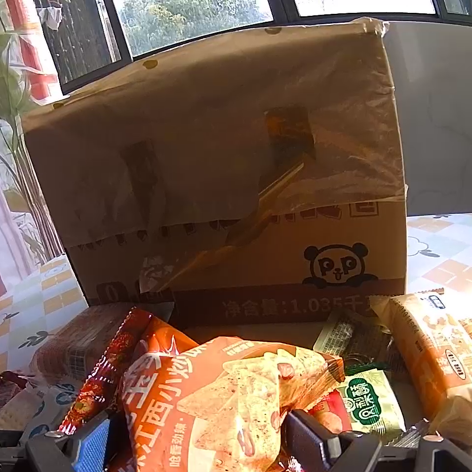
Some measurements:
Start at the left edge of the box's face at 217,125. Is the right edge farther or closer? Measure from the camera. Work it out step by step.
Normal (right, down, forward): [-0.23, 0.38, -0.89]
Result: closer
